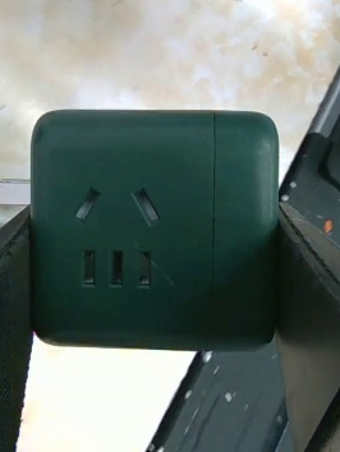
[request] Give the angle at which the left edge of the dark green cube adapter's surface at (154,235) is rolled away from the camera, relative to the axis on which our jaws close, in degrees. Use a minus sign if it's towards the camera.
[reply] 0
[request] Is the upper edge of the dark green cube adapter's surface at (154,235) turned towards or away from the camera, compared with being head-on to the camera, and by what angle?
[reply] towards by 7°
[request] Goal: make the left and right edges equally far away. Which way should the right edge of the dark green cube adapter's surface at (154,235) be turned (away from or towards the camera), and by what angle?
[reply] 0°
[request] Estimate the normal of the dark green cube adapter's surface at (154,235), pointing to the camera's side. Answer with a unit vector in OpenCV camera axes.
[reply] x=0.02, y=0.11, z=-0.99
